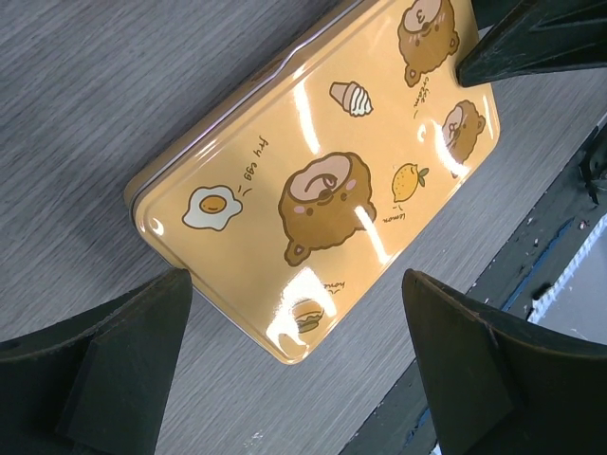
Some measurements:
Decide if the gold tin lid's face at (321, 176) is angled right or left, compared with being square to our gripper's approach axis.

Right

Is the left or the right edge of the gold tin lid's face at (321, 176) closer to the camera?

Left

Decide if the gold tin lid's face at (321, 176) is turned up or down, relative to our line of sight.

Down

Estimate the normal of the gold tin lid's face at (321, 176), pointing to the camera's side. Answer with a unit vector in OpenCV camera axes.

(0.46, 0.27, -0.84)

